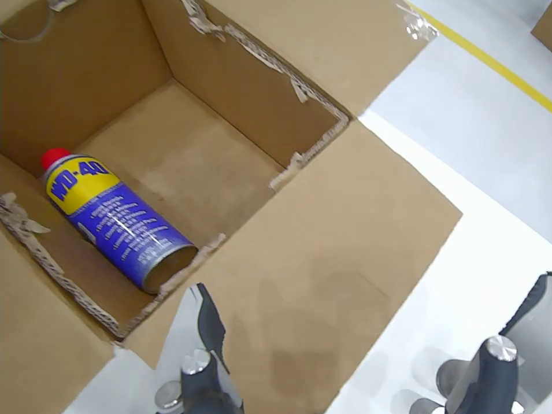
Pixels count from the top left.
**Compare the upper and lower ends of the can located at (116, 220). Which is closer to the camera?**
lower

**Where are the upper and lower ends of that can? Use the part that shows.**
(49, 150) and (175, 277)

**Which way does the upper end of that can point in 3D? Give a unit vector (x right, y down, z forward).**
x=-0.69, y=-0.63, z=0.35

